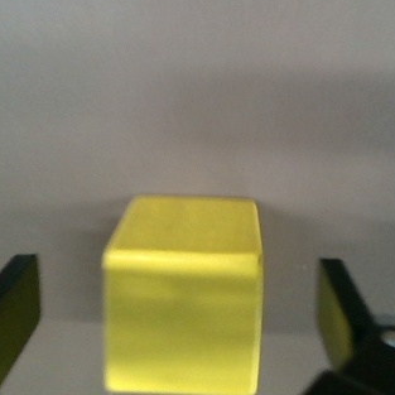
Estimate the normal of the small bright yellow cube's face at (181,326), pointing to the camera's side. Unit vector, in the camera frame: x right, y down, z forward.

(-0.05, 0.32, -0.95)

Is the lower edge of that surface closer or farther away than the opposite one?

farther away

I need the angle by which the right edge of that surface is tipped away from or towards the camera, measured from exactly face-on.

5° towards the camera

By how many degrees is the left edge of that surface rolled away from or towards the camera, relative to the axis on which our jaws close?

1° away from the camera

